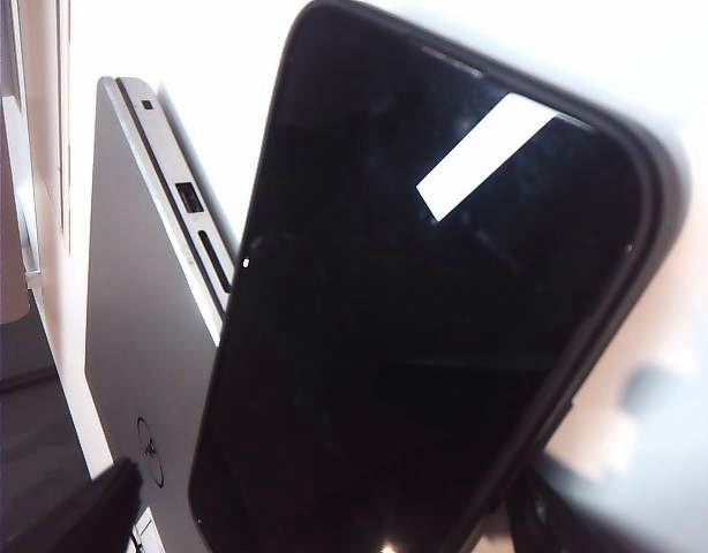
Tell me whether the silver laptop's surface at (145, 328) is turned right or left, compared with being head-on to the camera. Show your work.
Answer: Normal (right, down, forward): x=-0.80, y=0.21, z=-0.57
Result: left
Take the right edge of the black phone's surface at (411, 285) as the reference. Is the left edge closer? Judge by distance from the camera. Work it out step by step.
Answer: Normal (right, down, forward): x=-0.76, y=0.15, z=-0.63
Result: no
